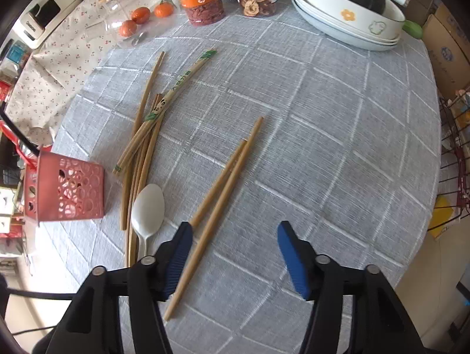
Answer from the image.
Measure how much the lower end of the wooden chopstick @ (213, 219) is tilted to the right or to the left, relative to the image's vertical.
Left by 25°.
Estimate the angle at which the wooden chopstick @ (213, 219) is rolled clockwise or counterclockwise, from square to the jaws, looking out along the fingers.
CW by 26°.
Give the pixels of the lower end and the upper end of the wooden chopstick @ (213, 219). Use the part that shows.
(166, 320) and (262, 117)
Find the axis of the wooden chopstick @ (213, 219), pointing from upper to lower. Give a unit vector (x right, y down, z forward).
[-0.43, 0.90, -0.06]
